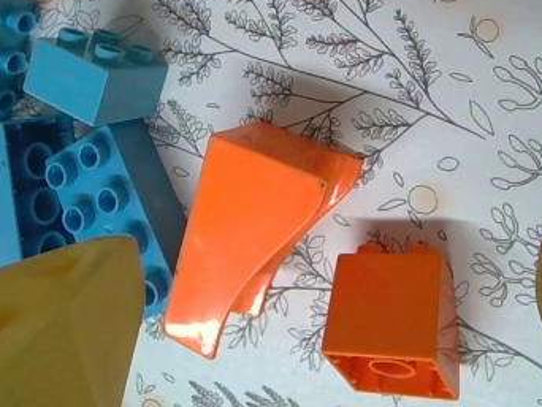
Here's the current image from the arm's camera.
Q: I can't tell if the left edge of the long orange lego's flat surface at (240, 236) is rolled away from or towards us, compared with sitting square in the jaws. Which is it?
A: Away.
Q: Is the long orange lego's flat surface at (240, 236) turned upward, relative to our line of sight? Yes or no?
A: No.
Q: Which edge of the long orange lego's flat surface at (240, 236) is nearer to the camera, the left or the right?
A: Right.
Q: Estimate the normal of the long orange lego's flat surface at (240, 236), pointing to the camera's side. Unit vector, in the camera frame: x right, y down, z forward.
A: (-0.43, 0.24, -0.87)
